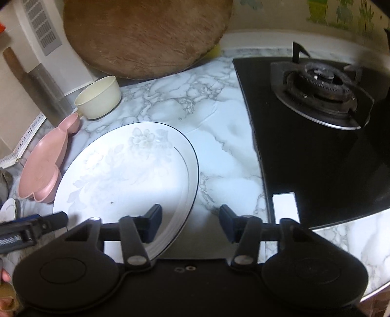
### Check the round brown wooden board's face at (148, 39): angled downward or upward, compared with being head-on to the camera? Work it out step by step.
Normal (right, down, forward): (0.07, 0.80, -0.60)
Result: Down.

